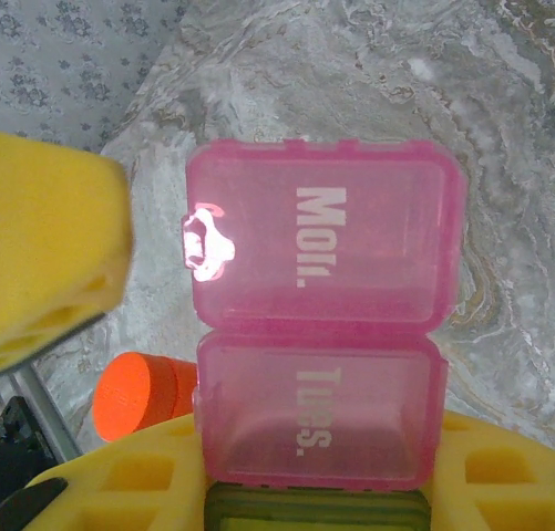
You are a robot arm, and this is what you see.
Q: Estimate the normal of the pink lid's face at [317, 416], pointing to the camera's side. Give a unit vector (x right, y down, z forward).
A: [-0.10, 0.20, -0.97]
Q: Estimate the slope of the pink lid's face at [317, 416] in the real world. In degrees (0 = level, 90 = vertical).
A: 45 degrees
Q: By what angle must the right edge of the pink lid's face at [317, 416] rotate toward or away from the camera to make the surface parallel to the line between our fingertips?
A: turn it away from the camera by 1 degree
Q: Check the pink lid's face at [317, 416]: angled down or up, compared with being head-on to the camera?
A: down
